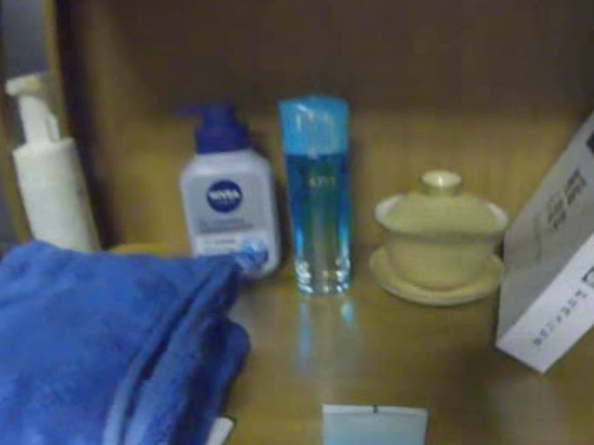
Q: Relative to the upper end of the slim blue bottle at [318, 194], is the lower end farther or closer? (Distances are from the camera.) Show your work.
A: Ends: lower [322, 292]; upper [315, 95]
Axis, upper to lower (right, down, forward): (0.06, 0.88, 0.46)
Result: farther
